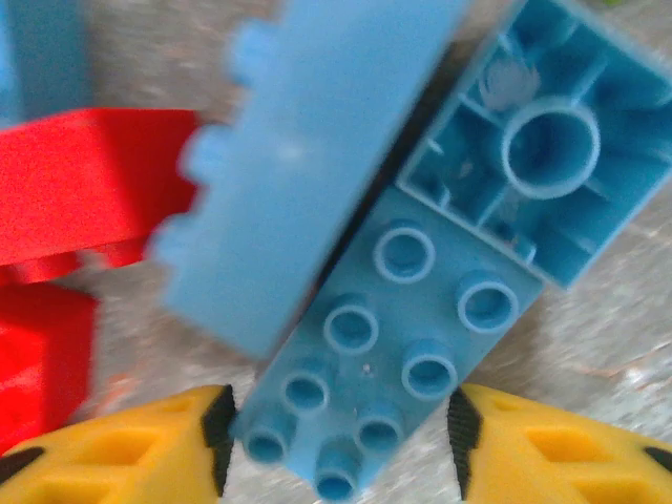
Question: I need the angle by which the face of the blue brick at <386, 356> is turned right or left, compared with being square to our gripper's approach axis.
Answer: 8 deg left

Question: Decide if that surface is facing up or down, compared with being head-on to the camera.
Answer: Down

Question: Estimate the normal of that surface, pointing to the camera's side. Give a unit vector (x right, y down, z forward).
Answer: [-0.14, 0.31, -0.94]

